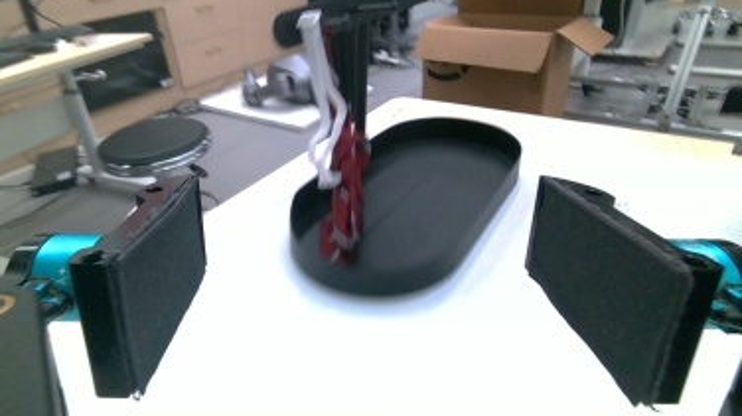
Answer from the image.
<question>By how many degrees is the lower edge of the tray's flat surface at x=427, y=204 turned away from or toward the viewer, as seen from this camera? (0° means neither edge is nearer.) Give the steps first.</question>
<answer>Normal (right, down, forward): x=-0.03, y=-0.84, z=-0.55
Result: toward the viewer by 57 deg</answer>
